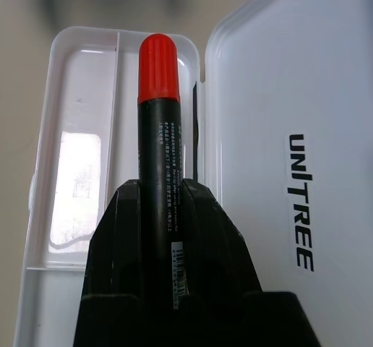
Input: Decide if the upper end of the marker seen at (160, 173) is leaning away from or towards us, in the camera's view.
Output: Away
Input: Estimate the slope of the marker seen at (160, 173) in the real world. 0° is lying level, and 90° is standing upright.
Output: 4 deg
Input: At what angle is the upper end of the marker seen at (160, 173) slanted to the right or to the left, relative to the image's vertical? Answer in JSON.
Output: {"direction": "left", "degrees": 1}
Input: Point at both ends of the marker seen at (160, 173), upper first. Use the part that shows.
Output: (159, 34) and (161, 312)
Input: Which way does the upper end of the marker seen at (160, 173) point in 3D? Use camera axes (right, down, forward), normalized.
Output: (-0.02, -0.99, 0.14)
